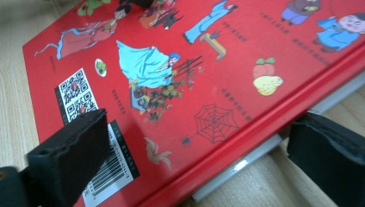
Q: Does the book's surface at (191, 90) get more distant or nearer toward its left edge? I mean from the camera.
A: more distant
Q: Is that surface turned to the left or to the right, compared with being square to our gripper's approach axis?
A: left
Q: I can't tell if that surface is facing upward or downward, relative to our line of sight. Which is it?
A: up
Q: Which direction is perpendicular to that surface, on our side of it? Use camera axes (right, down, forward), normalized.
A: x=-0.27, y=-0.37, z=-0.89
